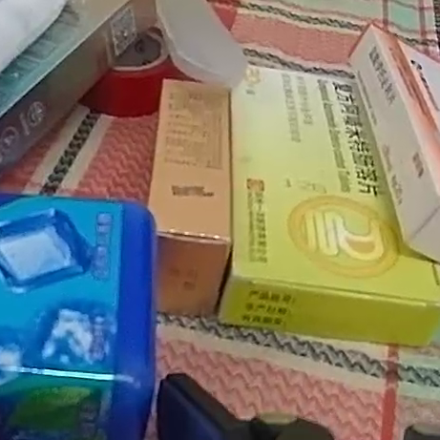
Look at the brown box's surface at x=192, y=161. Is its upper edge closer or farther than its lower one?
farther
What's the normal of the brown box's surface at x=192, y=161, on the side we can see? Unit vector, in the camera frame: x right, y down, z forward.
x=0.17, y=-0.74, z=-0.65
